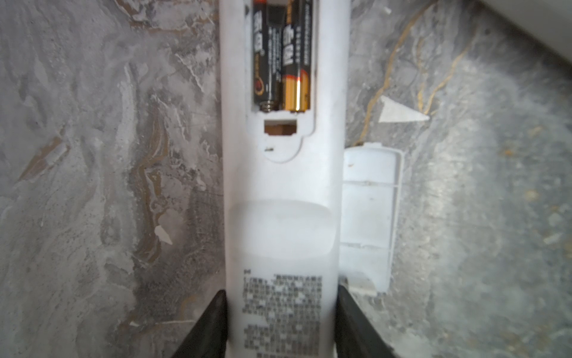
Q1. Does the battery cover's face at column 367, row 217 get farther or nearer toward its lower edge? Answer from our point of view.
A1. Farther

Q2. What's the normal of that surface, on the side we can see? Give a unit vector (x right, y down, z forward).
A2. [-0.18, 0.10, -0.98]

